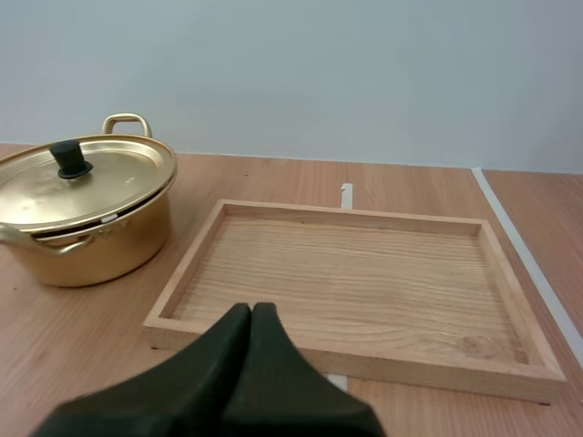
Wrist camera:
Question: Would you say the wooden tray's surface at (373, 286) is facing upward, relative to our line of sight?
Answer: yes

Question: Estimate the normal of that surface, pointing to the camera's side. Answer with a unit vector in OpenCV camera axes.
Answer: [-0.02, -0.81, -0.59]

